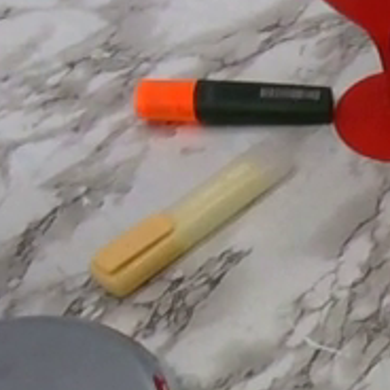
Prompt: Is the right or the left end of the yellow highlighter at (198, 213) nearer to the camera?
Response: the left end

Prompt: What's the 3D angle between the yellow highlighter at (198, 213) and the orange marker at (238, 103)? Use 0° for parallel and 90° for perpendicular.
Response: 50 degrees

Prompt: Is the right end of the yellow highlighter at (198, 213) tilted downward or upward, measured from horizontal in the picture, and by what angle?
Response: 34 degrees upward

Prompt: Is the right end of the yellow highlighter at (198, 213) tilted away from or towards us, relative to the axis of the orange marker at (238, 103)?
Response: away from us

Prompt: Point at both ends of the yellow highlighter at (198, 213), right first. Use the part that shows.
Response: (295, 148) and (97, 282)

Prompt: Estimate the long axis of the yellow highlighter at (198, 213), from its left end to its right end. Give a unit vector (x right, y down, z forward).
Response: [0.76, -0.55, 0.34]

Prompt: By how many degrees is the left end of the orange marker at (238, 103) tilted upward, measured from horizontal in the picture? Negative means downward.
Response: 1

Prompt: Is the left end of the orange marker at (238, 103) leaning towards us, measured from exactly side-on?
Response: no

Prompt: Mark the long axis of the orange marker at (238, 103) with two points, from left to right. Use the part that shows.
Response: (135, 101) and (334, 105)

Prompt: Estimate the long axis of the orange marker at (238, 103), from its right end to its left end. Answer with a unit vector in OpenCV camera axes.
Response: [-0.95, 0.05, 0.31]

